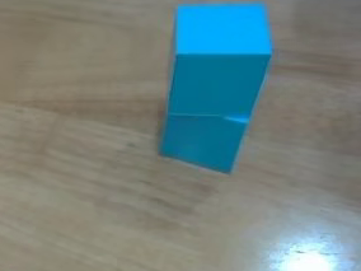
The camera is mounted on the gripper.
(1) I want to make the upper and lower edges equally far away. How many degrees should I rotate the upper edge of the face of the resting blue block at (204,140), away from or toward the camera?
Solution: turn it 45° away from the camera
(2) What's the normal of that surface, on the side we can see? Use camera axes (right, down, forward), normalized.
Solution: (-0.24, 0.68, -0.69)
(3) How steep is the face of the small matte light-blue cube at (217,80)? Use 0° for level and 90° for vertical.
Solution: 89°
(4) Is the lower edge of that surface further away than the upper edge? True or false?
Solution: true
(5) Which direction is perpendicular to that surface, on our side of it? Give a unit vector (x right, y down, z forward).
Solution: (-0.01, 0.73, -0.68)
